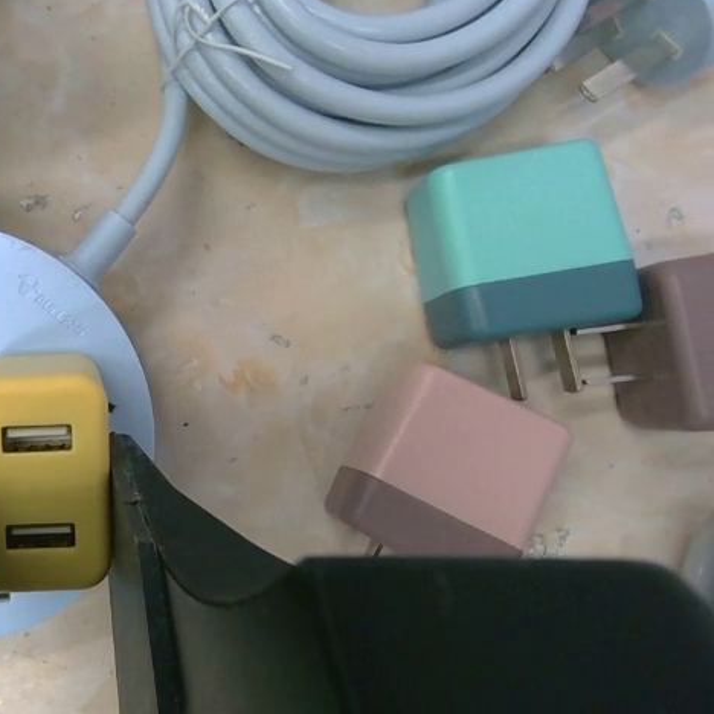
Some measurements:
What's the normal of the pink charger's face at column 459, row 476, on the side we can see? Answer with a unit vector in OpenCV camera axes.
(0.27, -0.17, -0.95)
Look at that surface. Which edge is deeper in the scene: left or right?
right
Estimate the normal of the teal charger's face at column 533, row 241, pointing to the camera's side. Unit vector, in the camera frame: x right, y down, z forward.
(0.23, -0.10, -0.97)
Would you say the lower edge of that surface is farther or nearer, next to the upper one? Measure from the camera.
nearer
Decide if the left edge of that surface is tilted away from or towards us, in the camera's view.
towards
